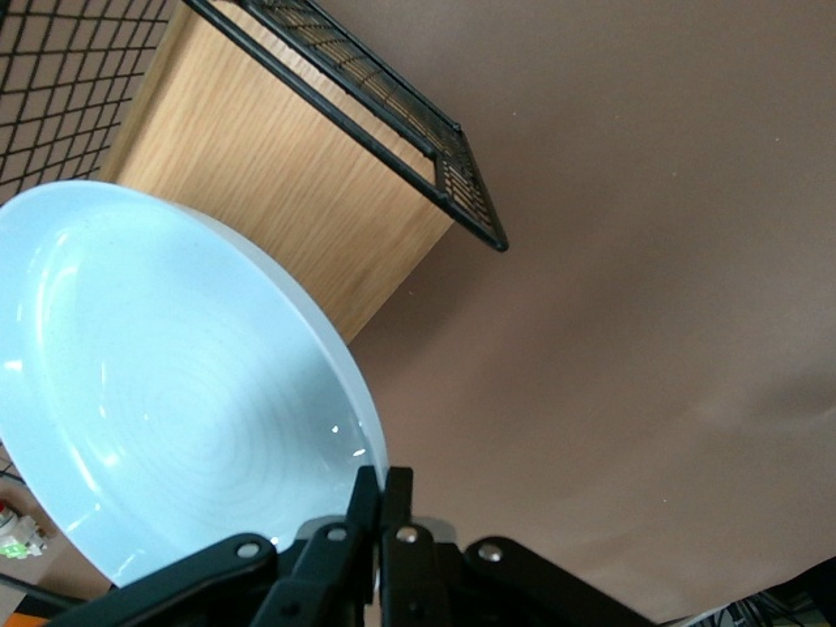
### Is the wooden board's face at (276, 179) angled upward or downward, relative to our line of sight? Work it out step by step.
Normal (right, down, forward): (-0.02, 0.49, -0.87)
Result: Downward.

